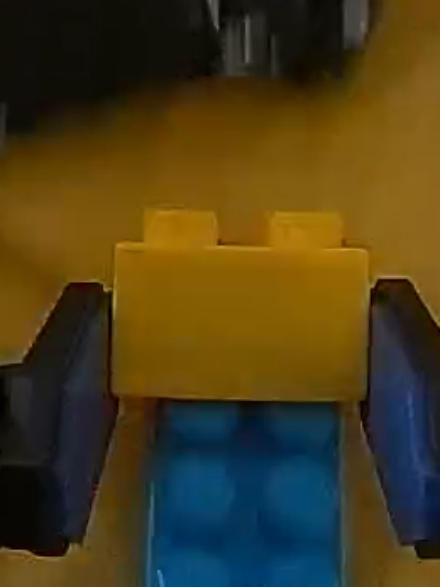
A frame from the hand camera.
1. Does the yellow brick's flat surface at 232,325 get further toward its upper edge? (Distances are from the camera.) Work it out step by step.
Normal (right, down, forward): (-0.05, 0.25, -0.97)
Result: No
